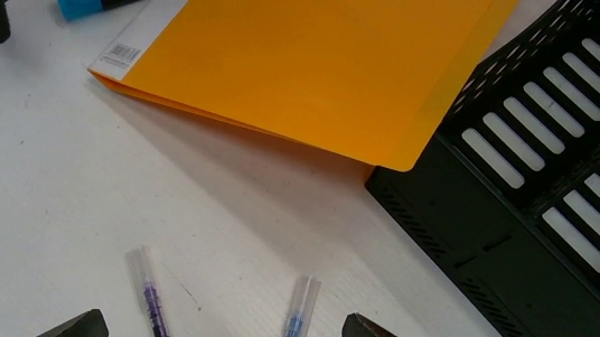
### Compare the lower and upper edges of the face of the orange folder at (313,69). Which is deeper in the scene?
the upper edge

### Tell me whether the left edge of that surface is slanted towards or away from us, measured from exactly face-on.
away from us

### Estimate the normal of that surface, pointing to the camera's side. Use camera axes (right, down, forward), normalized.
(-0.14, -0.64, -0.76)

